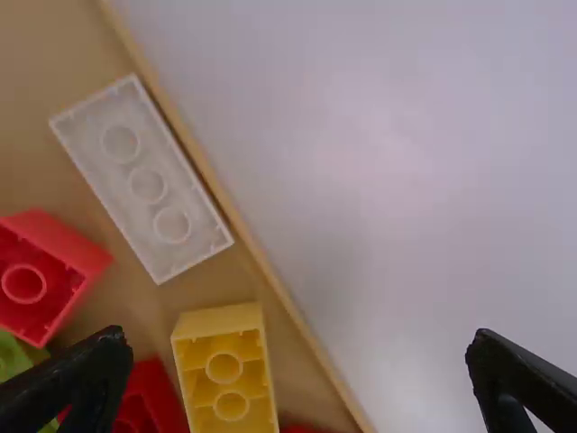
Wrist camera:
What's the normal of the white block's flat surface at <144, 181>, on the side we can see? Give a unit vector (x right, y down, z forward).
x=0.09, y=0.18, z=-0.98
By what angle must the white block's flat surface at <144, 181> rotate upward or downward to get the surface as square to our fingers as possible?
turn it 15° down
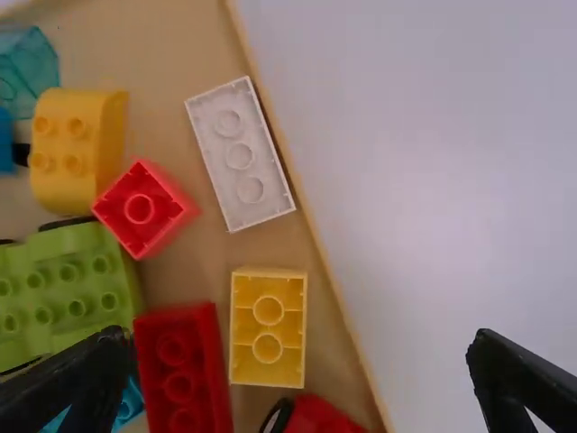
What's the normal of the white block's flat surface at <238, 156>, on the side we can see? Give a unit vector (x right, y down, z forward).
x=-0.10, y=0.00, z=-0.99
